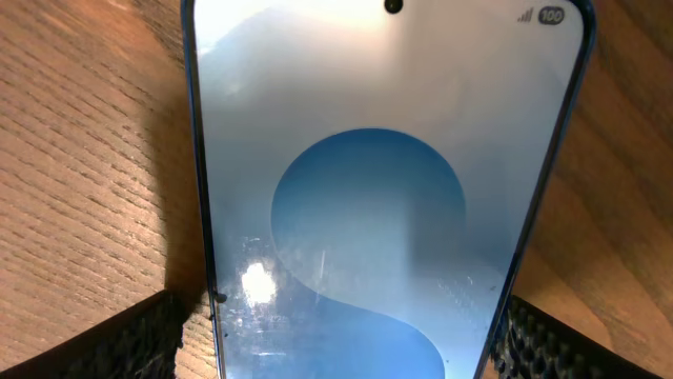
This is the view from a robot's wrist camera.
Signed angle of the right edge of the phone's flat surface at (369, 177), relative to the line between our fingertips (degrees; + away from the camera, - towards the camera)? 2
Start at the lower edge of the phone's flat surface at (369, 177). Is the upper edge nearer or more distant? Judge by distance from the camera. Nearer
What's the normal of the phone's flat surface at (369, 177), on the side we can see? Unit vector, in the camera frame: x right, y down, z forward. [0.02, 0.38, -0.92]
